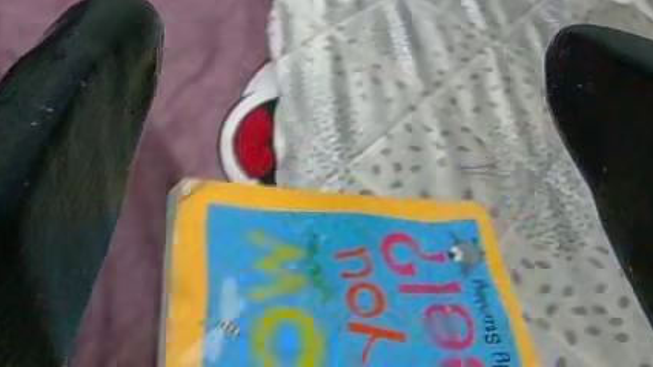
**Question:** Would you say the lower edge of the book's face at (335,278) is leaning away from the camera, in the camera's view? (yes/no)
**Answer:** No

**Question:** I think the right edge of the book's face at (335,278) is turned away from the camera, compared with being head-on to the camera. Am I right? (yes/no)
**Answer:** Yes

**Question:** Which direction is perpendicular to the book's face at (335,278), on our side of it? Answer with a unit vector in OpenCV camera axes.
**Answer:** x=0.33, y=-0.53, z=-0.78

